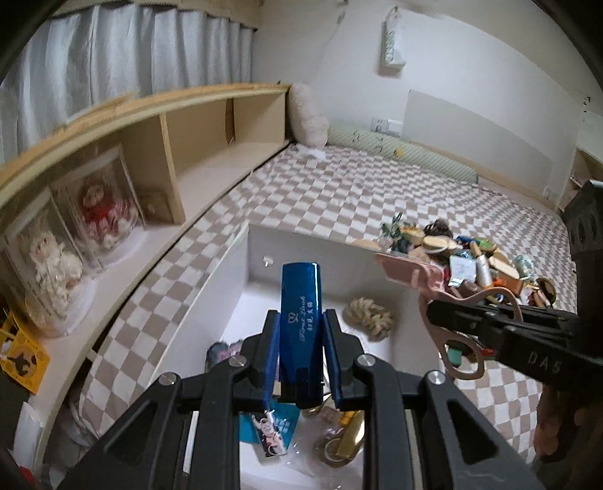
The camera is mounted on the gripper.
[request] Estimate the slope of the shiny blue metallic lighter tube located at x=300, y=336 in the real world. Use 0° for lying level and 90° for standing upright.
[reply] 20°
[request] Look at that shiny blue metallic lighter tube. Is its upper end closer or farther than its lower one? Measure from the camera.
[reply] farther
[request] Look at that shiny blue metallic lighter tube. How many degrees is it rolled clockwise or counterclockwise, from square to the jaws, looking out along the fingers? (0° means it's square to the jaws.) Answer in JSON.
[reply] {"direction": "CW", "degrees": 1}
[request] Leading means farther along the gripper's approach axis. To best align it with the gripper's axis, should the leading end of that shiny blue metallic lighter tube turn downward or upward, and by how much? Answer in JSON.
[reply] {"turn": "down", "degrees": 47}
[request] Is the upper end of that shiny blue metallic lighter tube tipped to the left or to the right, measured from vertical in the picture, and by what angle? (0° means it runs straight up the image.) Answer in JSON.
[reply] {"direction": "right", "degrees": 1}
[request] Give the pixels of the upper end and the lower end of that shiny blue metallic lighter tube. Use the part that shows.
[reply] x=301, y=262 and x=299, y=408
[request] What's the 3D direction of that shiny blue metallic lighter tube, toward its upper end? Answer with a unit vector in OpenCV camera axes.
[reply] (0.01, -0.86, 0.51)
